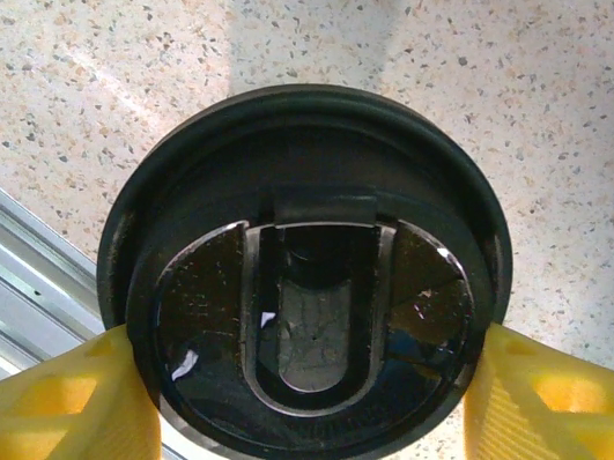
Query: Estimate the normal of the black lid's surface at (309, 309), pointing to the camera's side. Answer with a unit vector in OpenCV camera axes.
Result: [0.03, 0.41, -0.91]
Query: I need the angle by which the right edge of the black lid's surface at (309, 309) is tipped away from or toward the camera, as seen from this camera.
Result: Away by 2°.
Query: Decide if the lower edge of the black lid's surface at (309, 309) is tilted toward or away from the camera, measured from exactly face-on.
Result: Away.
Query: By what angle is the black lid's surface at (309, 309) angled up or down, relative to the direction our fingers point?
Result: Up by 8°.
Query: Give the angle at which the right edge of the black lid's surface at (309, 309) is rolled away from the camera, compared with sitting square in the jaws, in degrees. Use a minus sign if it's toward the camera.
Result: 2
